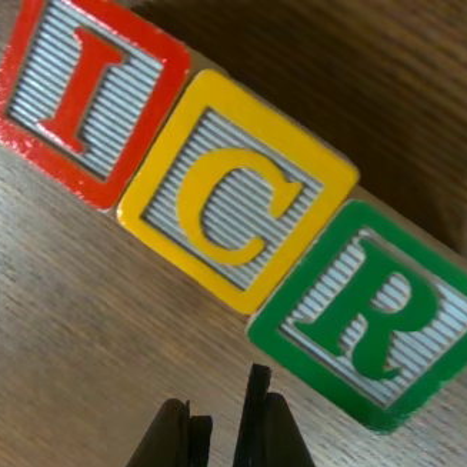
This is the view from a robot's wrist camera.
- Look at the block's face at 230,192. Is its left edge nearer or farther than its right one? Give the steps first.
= Normal (right, down, forward): x=-0.19, y=0.21, z=-0.96
Result: Farther
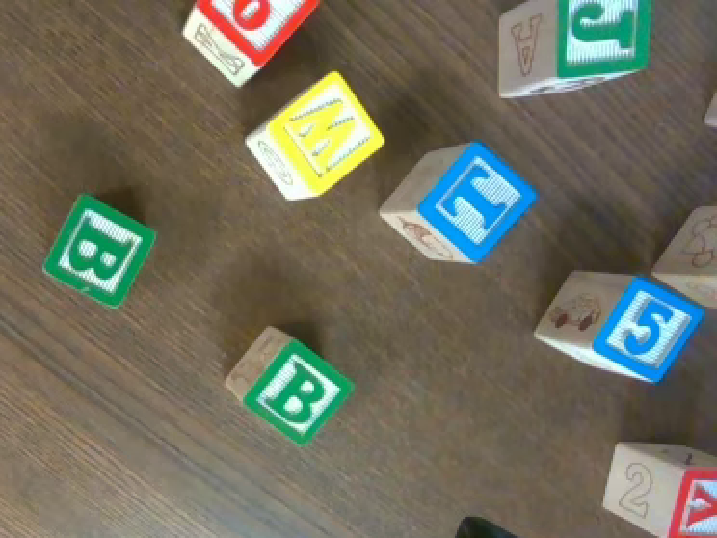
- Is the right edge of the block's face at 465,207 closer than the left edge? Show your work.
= Normal (right, down, forward): x=0.38, y=0.05, z=-0.92
Result: No
